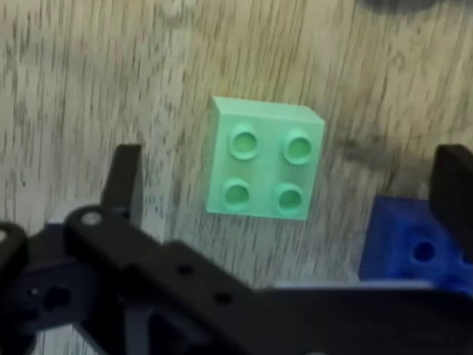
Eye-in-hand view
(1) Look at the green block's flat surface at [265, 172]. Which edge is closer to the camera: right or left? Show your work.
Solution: Normal (right, down, forward): x=0.16, y=0.34, z=-0.93
Result: the left edge
